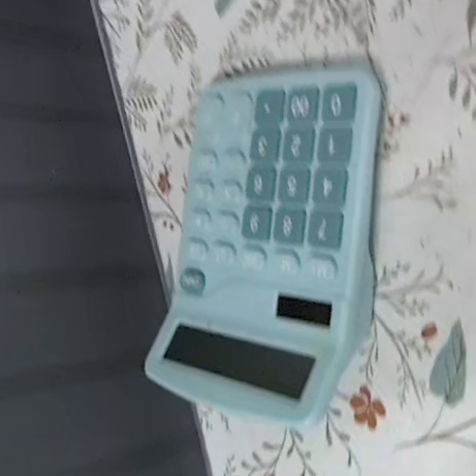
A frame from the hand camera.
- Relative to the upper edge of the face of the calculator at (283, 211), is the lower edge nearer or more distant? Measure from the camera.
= Nearer
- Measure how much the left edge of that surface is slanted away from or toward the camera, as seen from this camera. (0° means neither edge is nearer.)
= 45 deg away
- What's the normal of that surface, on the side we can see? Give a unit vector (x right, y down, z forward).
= (-0.75, -0.09, -0.66)
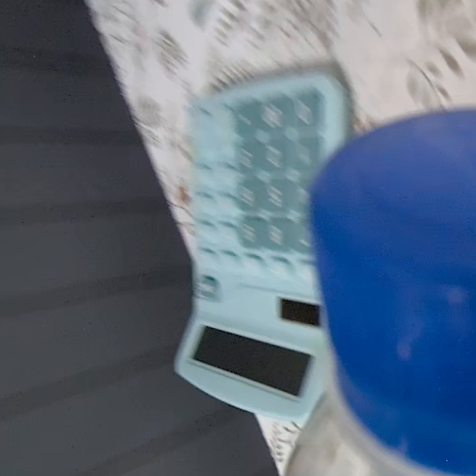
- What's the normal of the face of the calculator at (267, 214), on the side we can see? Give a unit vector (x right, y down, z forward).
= (-0.85, 0.03, -0.53)
